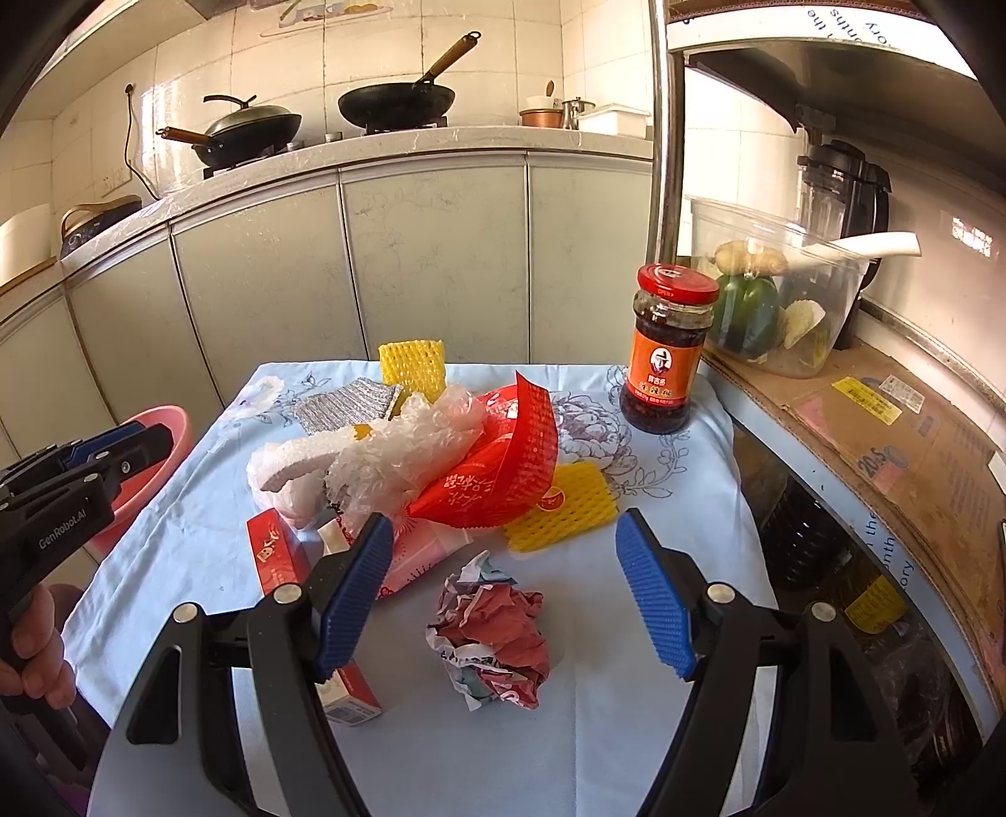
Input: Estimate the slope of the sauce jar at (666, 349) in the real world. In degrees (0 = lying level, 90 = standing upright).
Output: 89 degrees
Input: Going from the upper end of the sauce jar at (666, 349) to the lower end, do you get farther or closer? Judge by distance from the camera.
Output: Farther
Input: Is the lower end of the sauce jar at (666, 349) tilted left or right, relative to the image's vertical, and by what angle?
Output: Left by 12 degrees
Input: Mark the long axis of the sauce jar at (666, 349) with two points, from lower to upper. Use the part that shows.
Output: (646, 432) and (681, 266)
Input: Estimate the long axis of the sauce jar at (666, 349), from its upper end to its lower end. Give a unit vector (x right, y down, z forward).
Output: x=0.03, y=0.80, z=0.61
